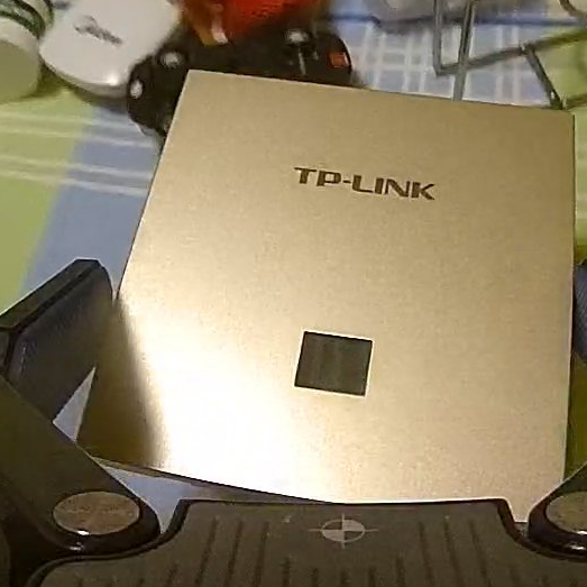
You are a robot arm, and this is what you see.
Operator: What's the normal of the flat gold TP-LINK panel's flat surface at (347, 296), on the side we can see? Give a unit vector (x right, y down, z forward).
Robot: x=-0.09, y=-0.36, z=-0.93
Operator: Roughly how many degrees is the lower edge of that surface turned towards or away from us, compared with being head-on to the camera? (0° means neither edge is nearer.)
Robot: Towards by 21 deg
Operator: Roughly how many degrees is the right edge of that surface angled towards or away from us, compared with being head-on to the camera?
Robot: Towards by 2 deg
